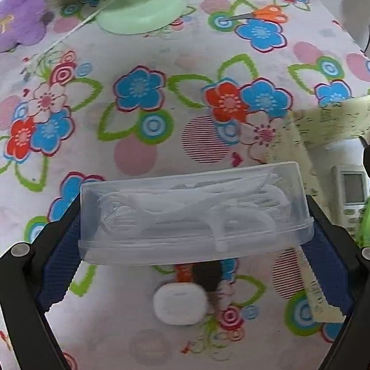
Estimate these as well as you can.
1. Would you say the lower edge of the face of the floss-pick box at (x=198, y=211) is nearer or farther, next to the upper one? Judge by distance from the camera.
Nearer.
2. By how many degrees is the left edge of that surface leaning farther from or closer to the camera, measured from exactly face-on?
5° farther.
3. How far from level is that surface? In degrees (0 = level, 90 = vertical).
5°.
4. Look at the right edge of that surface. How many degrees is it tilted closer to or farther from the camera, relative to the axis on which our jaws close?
6° closer.
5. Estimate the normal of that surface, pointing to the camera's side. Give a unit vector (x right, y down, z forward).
[-0.13, -0.33, -0.94]
